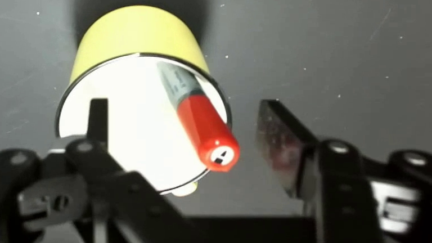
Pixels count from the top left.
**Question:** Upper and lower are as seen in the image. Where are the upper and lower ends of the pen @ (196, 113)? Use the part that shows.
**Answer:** (165, 59) and (229, 169)

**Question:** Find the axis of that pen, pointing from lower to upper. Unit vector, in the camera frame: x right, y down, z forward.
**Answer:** (-0.37, -0.62, 0.69)

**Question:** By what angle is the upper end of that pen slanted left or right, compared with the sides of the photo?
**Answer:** Left by 30°

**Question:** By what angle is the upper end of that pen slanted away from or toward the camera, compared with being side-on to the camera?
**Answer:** Away by 47°

